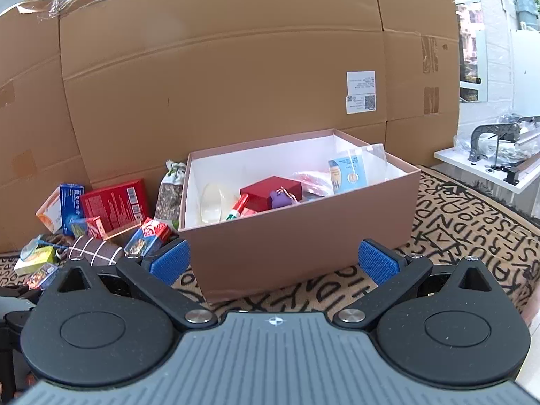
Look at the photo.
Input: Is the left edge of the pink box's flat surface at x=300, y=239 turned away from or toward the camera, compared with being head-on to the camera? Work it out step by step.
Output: Normal (right, down, forward): [0.25, 0.46, -0.85]
Result: Toward
